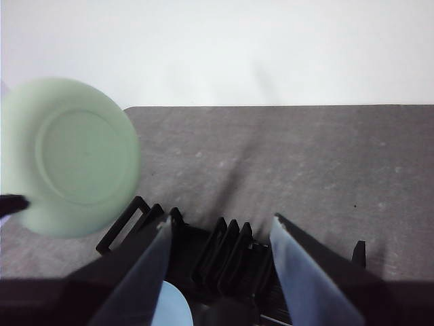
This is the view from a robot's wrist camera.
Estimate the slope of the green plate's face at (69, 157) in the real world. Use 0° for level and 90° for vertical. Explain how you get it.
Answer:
Normal (right, down, forward): (0.80, -0.10, -0.59)
Up: (-0.30, -0.72, -0.63)
Result: 78°.
